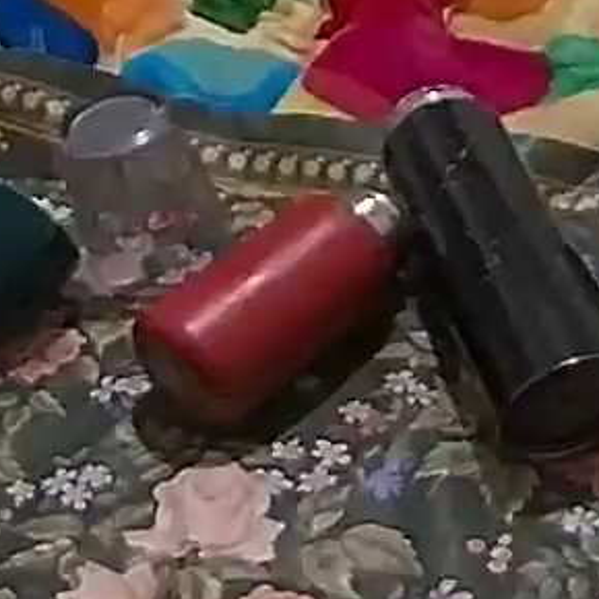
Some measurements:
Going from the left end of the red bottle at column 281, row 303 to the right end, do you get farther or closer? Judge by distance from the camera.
farther
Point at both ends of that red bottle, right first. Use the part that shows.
column 396, row 203 and column 164, row 399
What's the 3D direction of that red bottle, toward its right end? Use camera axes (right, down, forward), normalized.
(0.67, -0.61, 0.42)
